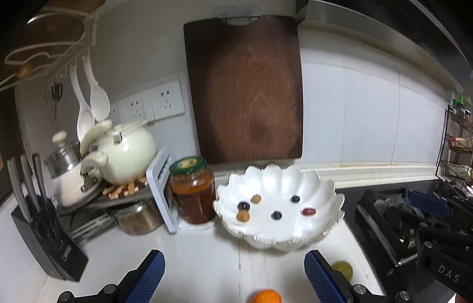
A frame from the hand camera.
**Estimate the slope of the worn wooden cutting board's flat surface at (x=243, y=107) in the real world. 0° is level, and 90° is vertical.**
89°

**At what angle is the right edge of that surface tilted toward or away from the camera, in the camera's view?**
2° away

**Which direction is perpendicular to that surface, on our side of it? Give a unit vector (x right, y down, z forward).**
[0.00, 0.32, -0.95]

